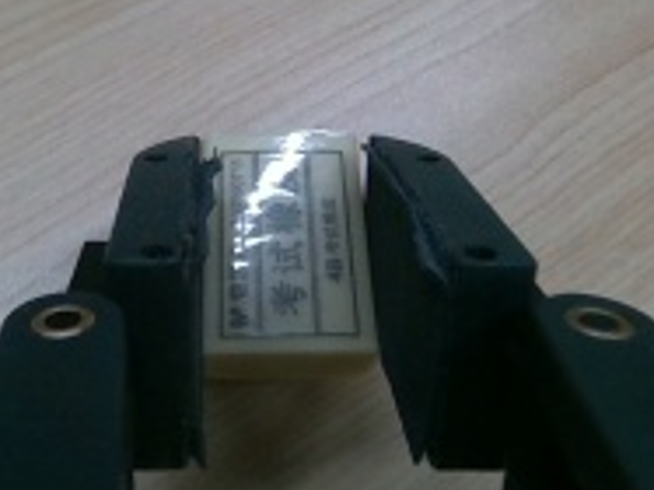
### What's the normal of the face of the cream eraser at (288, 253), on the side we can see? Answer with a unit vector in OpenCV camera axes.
(0.12, -0.50, -0.86)

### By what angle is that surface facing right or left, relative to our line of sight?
5 degrees right

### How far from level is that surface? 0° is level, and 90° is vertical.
4 degrees

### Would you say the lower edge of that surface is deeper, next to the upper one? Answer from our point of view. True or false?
false

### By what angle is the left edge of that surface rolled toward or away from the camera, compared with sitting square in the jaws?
0 degrees

